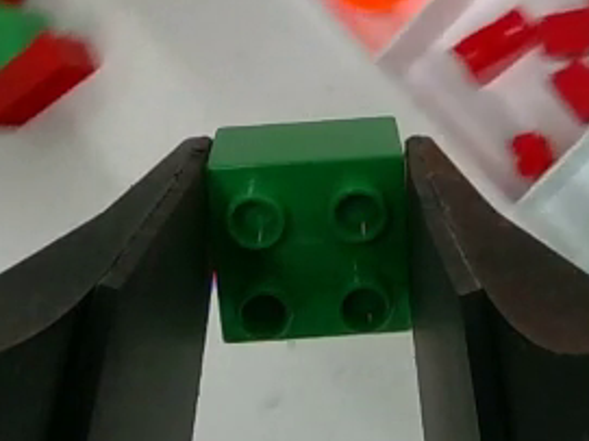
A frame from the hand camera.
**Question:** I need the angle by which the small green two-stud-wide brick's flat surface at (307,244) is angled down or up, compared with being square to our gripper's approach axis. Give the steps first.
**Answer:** Normal (right, down, forward): [-0.02, 0.40, -0.92]
Fingers: [0.03, -0.88, 0.48]
Result: 38° up.

